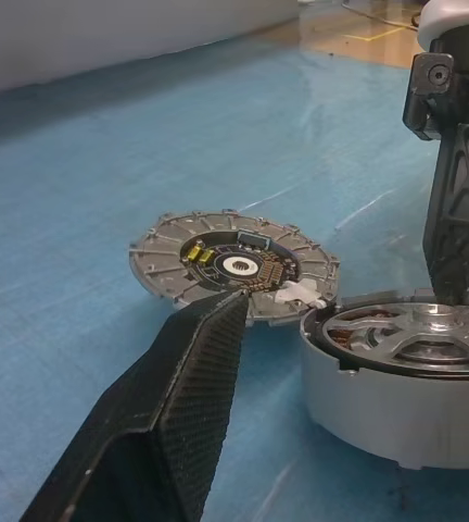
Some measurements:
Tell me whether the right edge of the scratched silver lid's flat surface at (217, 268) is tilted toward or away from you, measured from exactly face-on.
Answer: Away.
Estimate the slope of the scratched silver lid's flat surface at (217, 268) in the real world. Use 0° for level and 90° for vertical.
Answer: 18 degrees.
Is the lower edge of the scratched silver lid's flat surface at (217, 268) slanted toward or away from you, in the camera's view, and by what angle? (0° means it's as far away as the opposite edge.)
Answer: 56 degrees toward.
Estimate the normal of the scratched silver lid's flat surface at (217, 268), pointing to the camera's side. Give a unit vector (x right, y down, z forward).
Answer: x=0.14, y=-0.83, z=-0.54
